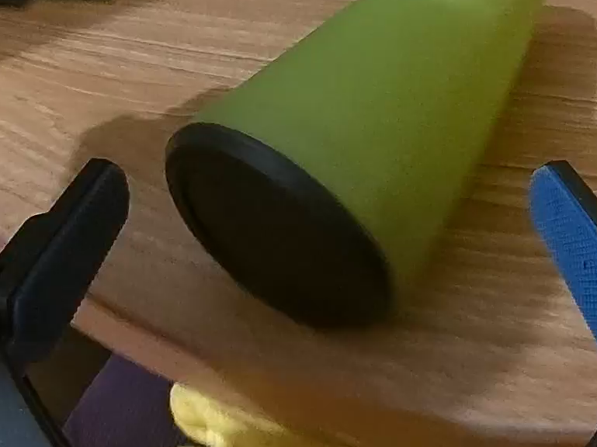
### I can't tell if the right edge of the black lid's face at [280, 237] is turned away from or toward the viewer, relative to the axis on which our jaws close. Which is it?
toward

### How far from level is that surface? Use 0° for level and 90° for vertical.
86 degrees

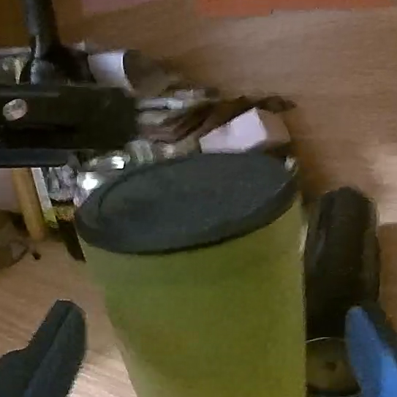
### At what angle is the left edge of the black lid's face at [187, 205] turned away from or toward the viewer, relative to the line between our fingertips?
9 degrees away

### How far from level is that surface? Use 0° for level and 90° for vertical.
2 degrees

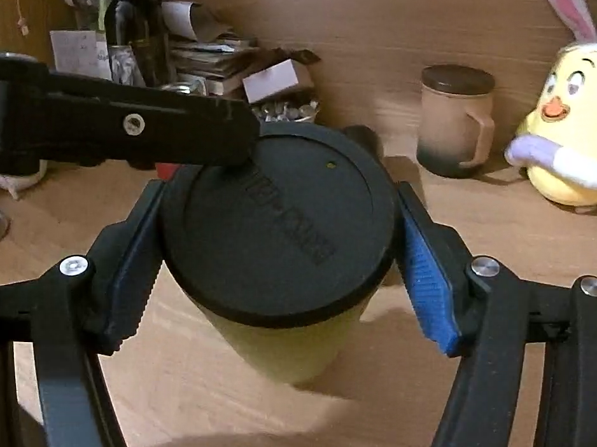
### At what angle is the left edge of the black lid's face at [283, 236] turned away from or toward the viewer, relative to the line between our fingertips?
6 degrees away

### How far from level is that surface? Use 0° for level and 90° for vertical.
25 degrees

